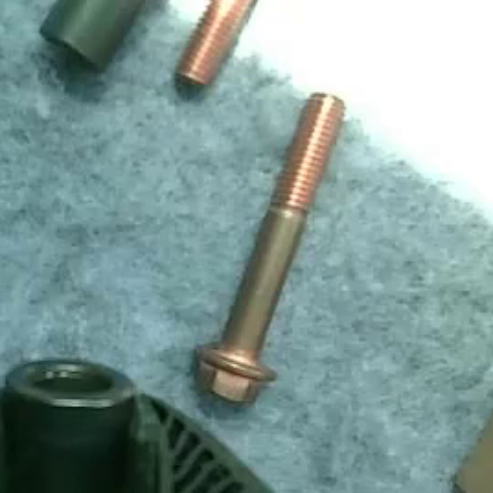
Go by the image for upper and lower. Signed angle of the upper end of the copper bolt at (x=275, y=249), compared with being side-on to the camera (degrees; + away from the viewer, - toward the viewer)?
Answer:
3
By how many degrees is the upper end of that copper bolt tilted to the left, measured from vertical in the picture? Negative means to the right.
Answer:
-20
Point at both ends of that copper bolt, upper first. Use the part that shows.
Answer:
(x=330, y=95) and (x=222, y=397)
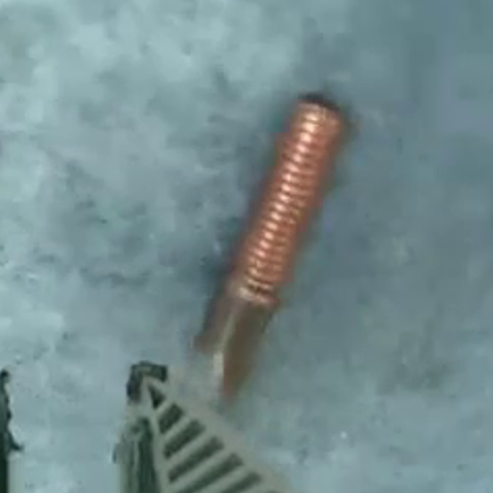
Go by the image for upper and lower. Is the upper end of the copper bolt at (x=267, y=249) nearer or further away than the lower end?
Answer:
Nearer.
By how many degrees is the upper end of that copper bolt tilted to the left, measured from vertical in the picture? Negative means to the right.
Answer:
-22
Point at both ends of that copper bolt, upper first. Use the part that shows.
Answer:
(x=328, y=98) and (x=208, y=395)
